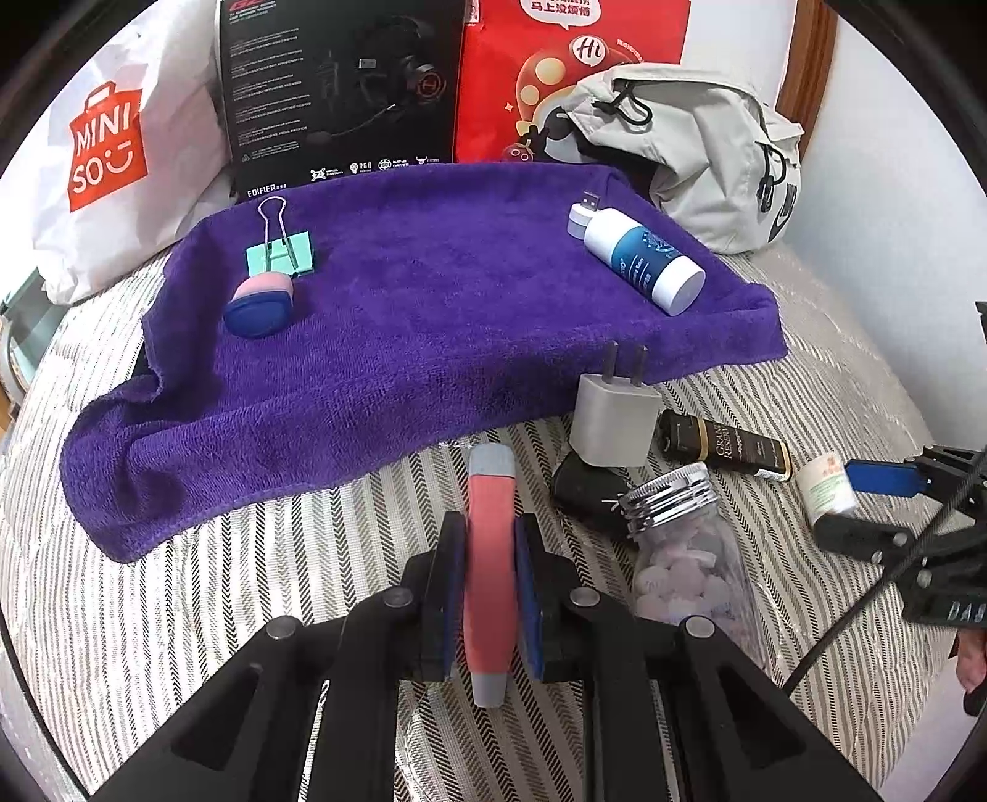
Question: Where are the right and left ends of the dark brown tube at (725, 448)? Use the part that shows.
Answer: (794, 465) and (655, 432)

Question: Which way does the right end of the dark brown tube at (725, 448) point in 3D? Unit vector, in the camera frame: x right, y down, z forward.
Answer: x=0.98, y=0.20, z=-0.06

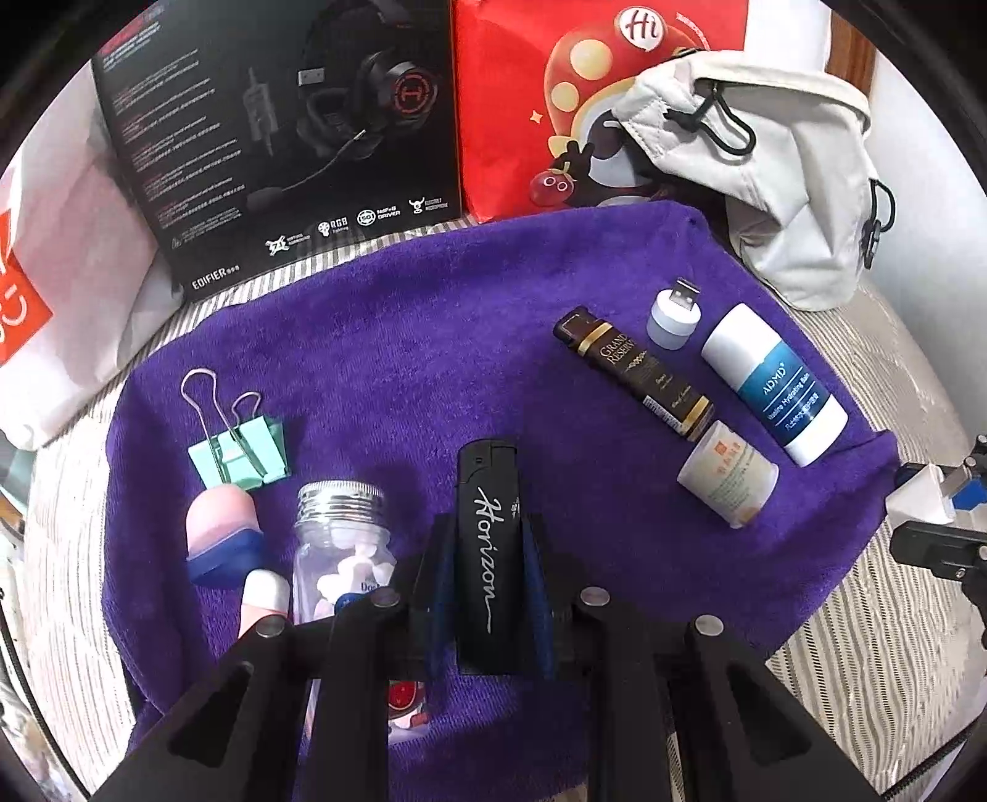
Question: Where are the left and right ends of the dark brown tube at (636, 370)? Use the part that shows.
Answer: (561, 315) and (707, 429)

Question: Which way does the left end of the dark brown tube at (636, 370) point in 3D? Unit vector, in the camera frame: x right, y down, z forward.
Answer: x=-0.68, y=-0.61, z=0.41

